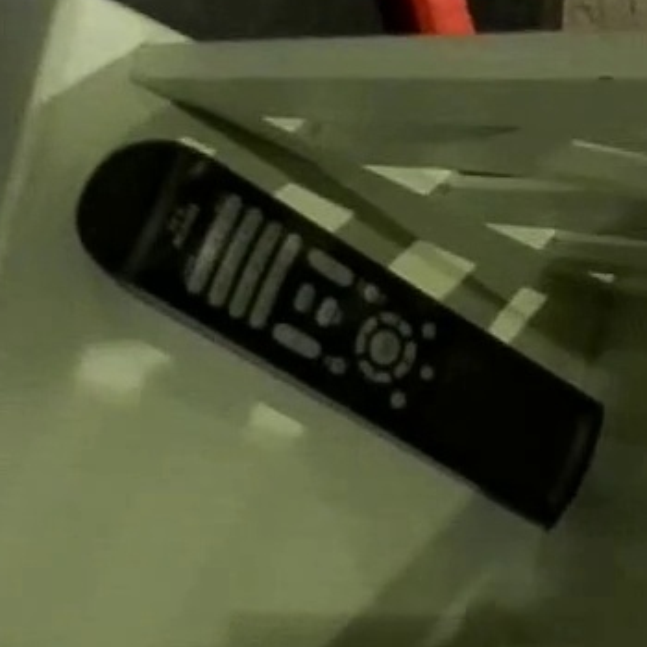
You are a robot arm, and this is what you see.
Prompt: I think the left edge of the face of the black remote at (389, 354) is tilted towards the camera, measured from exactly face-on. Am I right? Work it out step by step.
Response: Normal (right, down, forward): (0.56, 0.13, -0.82)
Result: yes

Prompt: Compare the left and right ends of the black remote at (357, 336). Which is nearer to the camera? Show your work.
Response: Ends: right (586, 475); left (93, 176)
Axis, left to right (right, down, forward): (0.71, 0.44, 0.55)
Result: the left end

